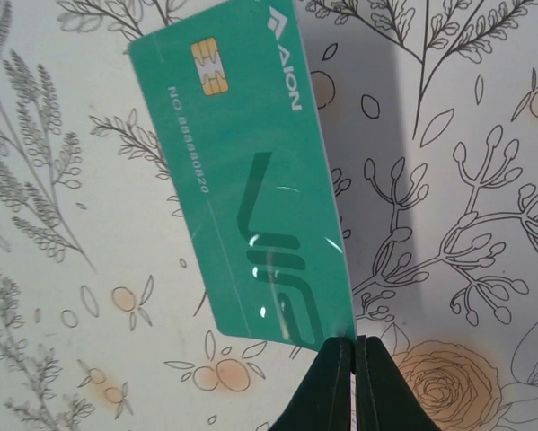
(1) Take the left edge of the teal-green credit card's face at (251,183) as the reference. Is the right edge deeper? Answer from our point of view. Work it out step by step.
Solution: Normal (right, down, forward): x=-0.53, y=0.36, z=-0.76
Result: no
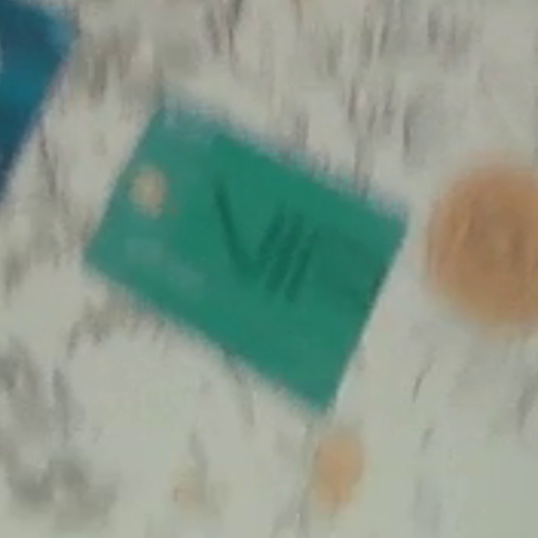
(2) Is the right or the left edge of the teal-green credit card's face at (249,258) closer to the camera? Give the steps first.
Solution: Normal (right, down, forward): x=-0.45, y=-0.10, z=-0.89
Result: right
